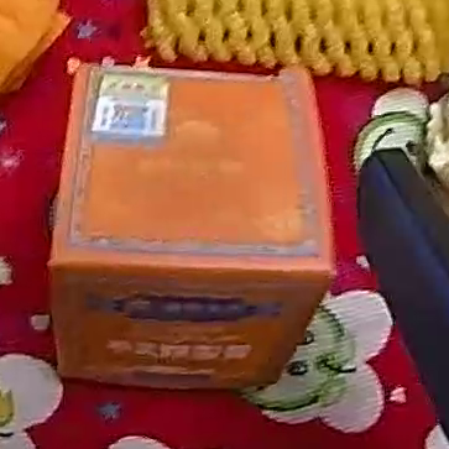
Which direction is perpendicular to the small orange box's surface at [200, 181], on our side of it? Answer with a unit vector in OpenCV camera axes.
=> x=0.12, y=-0.48, z=-0.87
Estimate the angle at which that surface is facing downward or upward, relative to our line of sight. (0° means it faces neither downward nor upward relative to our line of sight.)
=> Upward by 32°.
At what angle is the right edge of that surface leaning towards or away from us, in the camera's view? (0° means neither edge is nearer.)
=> Away from us by 7°.
